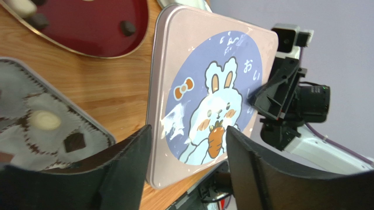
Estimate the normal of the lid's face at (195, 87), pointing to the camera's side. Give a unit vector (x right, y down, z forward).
(0.66, 0.32, -0.68)
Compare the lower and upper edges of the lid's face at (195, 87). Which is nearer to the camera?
Upper.
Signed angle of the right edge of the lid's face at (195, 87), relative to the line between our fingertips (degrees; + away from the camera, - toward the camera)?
42
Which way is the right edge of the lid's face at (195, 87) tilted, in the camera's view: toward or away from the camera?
Away.
